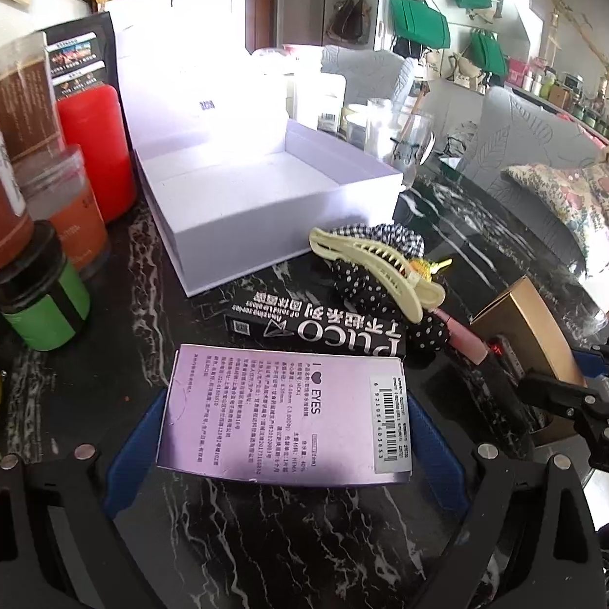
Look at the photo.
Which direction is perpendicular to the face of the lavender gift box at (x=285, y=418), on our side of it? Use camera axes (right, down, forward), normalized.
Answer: [0.06, -0.56, -0.83]
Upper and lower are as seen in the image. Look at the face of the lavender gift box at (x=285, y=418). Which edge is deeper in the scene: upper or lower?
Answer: the upper edge
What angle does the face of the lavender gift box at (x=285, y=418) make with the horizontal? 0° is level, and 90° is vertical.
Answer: 7°
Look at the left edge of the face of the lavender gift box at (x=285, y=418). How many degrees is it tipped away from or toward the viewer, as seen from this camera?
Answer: 0°
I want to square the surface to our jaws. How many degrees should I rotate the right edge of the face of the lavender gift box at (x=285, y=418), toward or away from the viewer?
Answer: turn it away from the viewer by 1°
